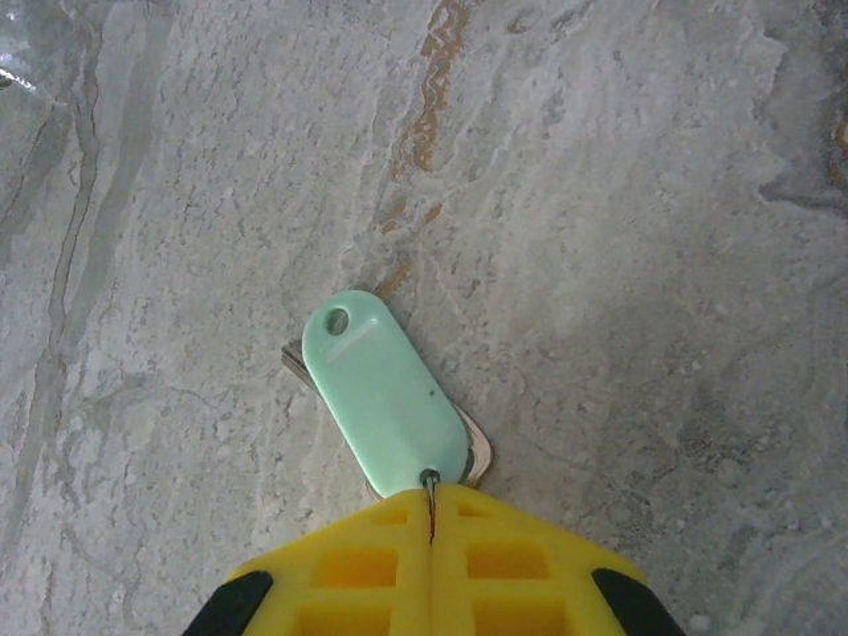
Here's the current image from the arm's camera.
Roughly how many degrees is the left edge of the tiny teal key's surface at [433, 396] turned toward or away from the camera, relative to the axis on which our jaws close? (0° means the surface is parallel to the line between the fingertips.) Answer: Away from the camera by 14 degrees.
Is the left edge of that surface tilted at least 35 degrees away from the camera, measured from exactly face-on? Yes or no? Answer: No.
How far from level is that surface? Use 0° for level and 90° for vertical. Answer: 7 degrees.
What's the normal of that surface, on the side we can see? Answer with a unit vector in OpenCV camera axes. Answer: (-0.25, -0.24, -0.94)
